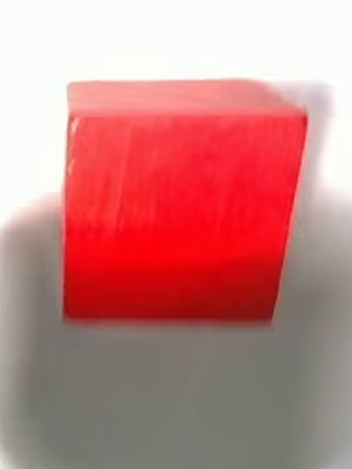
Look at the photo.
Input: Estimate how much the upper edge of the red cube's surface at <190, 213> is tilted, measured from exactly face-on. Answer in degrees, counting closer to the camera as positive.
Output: 20
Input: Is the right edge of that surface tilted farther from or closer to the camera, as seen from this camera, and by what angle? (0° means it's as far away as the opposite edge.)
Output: 12 deg farther from the camera
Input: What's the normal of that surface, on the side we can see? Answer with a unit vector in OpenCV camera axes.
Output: (0.18, 0.36, -0.91)
